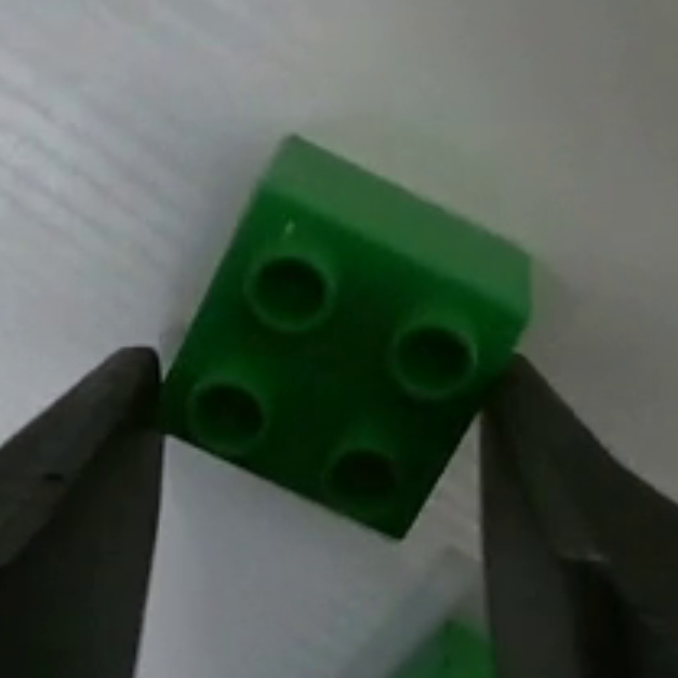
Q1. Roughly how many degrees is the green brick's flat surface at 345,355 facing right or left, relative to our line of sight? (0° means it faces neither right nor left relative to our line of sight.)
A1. 6 deg left

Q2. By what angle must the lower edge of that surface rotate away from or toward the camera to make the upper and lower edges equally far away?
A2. turn it 23 deg toward the camera

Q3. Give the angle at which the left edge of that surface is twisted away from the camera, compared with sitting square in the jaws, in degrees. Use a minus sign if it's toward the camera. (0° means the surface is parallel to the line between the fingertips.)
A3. 4

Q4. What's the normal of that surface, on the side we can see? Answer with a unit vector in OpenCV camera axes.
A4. (-0.10, 0.38, -0.92)

